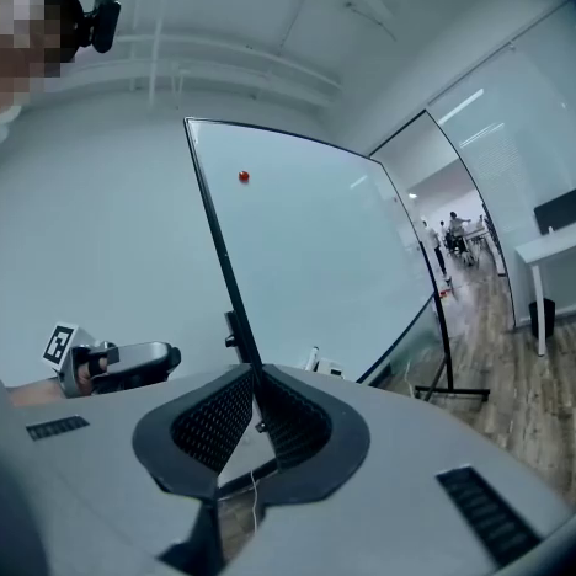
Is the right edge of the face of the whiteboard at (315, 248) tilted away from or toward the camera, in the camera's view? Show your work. Normal (right, down, forward): (0.54, -0.18, -0.82)
Result: Away.
